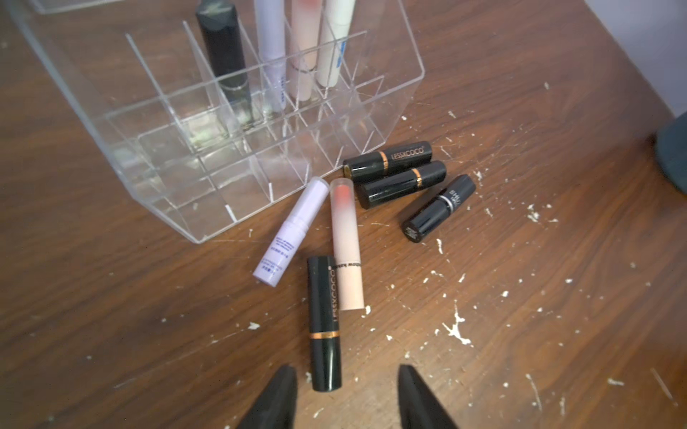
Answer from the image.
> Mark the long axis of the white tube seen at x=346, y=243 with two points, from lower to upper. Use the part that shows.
x=352, y=309 and x=340, y=178
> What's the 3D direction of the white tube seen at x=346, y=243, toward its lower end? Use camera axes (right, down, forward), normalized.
[0.09, 0.93, -0.37]
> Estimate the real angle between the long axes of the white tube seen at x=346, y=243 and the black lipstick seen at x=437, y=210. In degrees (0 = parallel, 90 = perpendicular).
56°.
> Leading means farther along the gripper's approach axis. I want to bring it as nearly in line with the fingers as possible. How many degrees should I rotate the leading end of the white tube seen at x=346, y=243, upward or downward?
Turn it 45° down.
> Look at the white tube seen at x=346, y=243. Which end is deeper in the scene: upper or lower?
Upper.
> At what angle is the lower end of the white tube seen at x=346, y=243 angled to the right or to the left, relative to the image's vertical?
5° right.
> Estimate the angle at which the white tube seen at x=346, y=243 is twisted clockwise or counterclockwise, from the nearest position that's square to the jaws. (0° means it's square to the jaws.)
7° CCW.
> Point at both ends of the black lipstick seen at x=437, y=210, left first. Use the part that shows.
x=406, y=237 and x=471, y=179
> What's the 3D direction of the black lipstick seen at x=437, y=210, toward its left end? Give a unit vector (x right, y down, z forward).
[-0.76, 0.54, -0.36]
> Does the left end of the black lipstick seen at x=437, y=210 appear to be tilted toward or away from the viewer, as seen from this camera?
Toward.
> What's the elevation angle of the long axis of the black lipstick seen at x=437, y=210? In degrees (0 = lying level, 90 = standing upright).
2°.
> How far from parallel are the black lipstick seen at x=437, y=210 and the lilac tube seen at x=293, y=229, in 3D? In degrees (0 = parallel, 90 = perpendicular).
25°.
